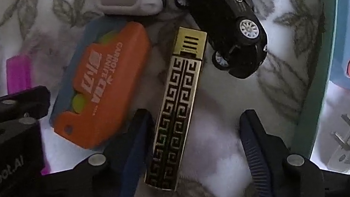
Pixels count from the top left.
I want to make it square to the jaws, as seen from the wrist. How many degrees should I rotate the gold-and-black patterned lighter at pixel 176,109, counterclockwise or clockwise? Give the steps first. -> Ends: upper 192,29; lower 161,189
Axis, lower to upper (right, down, forward): [0.20, -0.97, 0.12]
Fingers: [0.07, -0.44, 0.90]
Result: turn it 12° CCW
